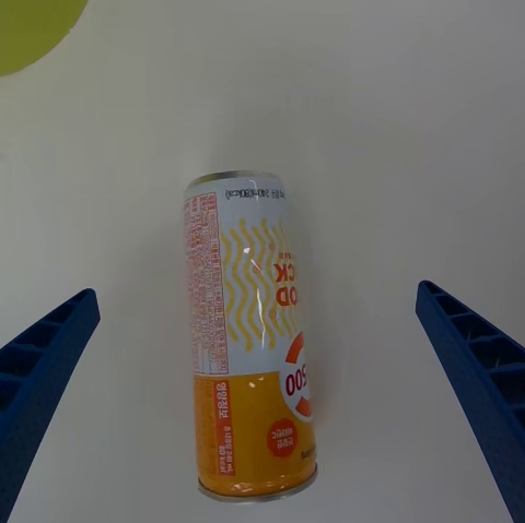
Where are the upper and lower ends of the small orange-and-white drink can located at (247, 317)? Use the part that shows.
(232, 171) and (265, 497)
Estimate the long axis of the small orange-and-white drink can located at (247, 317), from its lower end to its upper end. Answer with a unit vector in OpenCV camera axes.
(-0.11, -0.99, 0.06)
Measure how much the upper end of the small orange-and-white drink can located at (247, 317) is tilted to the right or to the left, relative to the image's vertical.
6 degrees to the left.
